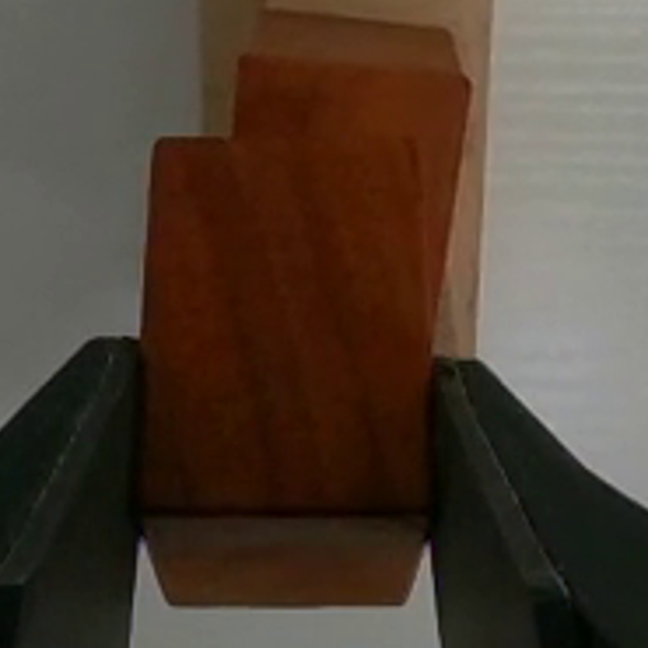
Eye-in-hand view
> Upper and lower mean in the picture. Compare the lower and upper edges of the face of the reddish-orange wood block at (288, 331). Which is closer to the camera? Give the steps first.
Normal (right, down, forward): x=0.04, y=-0.23, z=-0.97
Result: The lower edge
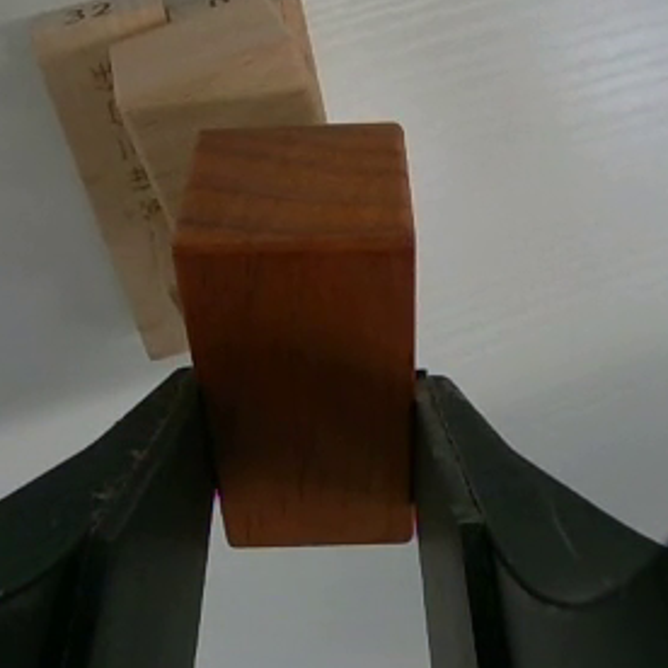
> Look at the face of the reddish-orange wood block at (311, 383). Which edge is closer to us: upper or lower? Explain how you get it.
Normal (right, down, forward): x=-0.02, y=0.65, z=-0.76
Result: The upper edge
